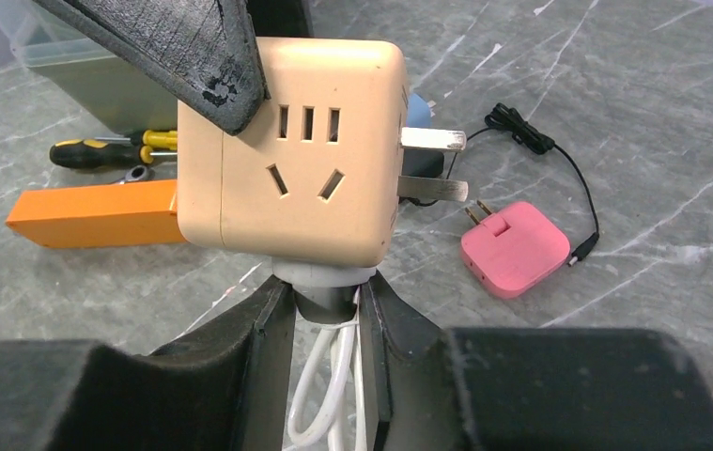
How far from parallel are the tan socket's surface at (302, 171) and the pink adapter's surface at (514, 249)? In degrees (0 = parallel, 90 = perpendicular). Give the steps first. Normal (right, down, forward): x=-0.12, y=0.16, z=-0.98
Other normal: x=-0.14, y=-0.49, z=-0.86
Result: 39°
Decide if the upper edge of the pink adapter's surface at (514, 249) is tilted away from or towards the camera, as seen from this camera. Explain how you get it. Normal (right, down, forward): x=-0.14, y=-0.49, z=-0.86
Result: away
